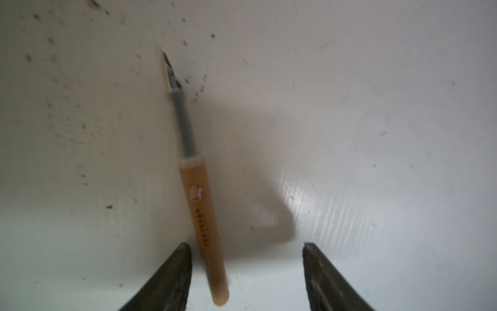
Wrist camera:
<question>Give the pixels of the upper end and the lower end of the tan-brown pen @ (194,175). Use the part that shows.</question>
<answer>(167,51) and (223,305)</answer>
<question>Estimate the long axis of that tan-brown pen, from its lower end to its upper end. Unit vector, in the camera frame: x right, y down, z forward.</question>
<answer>x=-0.17, y=-0.97, z=-0.18</answer>
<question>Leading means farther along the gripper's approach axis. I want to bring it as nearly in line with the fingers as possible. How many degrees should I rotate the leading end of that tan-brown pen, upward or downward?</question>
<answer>Turn it 74 deg down</answer>
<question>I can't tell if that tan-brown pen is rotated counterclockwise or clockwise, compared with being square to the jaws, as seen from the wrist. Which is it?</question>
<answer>CCW</answer>
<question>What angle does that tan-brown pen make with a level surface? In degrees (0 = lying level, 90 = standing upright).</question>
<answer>5 deg</answer>
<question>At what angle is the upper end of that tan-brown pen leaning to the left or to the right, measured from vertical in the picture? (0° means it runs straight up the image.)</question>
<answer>12 deg left</answer>
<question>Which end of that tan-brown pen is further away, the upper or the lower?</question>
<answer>Lower</answer>
